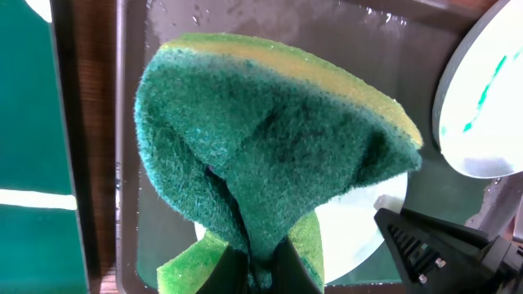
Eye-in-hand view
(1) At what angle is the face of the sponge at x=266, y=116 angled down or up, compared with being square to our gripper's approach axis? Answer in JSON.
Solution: {"direction": "none", "degrees": 0}
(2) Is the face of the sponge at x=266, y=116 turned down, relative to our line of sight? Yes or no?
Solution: Yes.
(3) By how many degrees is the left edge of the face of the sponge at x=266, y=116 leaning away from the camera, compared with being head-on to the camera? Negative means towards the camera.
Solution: 1
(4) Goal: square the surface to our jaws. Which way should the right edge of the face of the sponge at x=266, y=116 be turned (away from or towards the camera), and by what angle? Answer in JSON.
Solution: {"turn": "away", "degrees": 2}
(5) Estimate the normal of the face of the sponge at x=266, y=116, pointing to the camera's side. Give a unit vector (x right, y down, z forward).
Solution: x=-0.04, y=0.44, z=-0.90
